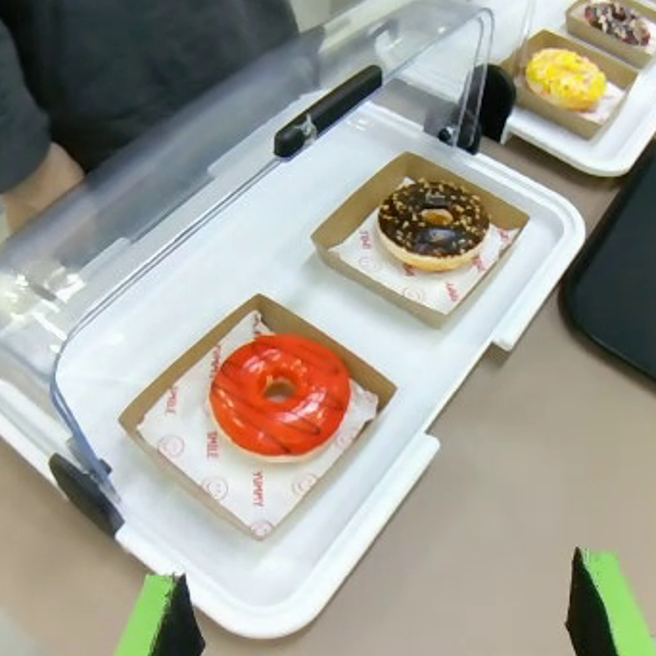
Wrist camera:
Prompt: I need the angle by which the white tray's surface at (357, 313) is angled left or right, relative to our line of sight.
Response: 4° right

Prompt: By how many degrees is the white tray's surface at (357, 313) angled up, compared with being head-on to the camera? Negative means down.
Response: 37

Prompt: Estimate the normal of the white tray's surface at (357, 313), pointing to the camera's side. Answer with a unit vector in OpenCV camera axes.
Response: x=0.02, y=-0.58, z=-0.82

